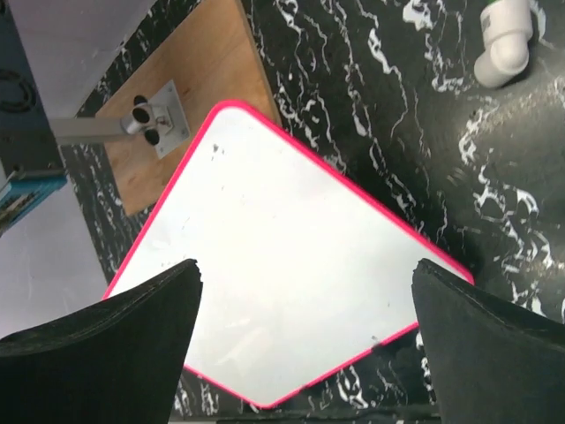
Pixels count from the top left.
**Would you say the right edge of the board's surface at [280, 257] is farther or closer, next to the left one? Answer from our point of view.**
closer

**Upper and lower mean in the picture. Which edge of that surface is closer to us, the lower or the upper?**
the upper edge

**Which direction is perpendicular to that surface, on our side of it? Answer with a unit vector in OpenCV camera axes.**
[-0.25, 0.58, -0.78]

